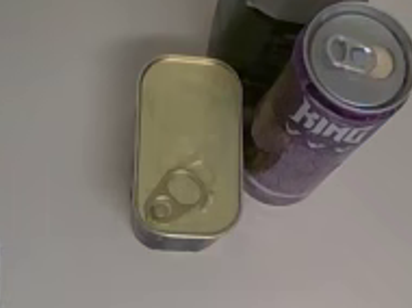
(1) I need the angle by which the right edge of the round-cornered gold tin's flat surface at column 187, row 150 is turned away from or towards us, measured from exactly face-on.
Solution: 7° away from us.
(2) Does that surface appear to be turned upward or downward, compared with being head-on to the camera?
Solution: Upward.
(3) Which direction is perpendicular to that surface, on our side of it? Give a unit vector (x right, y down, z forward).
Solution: x=0.14, y=-0.29, z=-0.95
